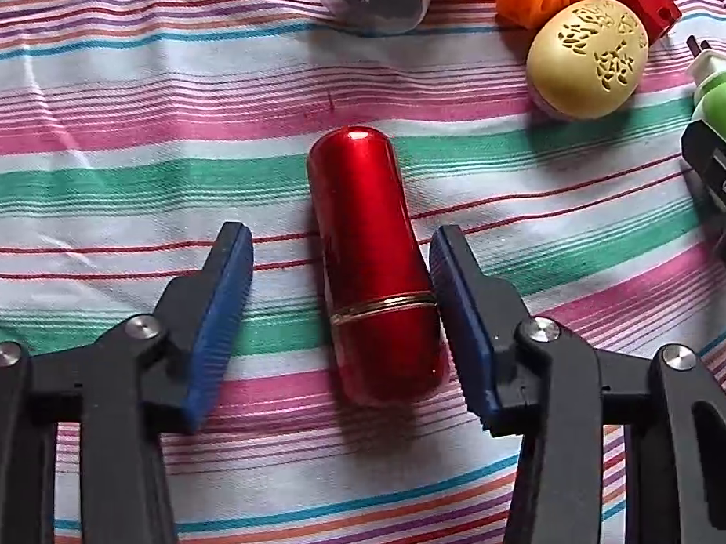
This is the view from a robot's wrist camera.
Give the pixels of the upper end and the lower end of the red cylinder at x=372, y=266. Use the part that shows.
x=345, y=127 and x=398, y=404
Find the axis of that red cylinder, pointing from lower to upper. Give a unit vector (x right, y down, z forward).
(-0.17, -0.96, 0.23)
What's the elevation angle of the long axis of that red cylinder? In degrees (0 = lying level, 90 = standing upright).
4°
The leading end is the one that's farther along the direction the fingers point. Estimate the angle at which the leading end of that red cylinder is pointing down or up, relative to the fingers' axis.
Up by 41°
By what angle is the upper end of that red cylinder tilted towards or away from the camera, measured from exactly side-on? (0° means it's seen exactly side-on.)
Away from the camera by 15°
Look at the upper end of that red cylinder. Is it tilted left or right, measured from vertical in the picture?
Left
